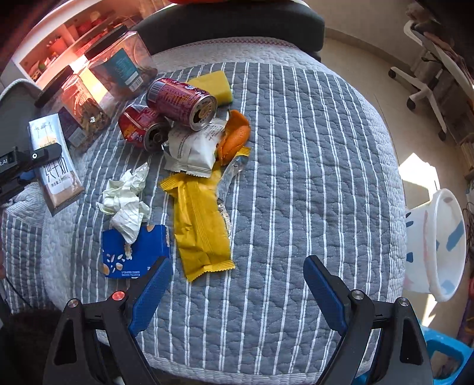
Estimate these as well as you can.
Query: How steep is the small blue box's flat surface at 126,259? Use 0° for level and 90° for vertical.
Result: 1°
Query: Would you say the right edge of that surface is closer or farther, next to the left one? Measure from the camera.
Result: closer
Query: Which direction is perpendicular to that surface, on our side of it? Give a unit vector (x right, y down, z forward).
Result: (-0.08, -0.31, -0.95)
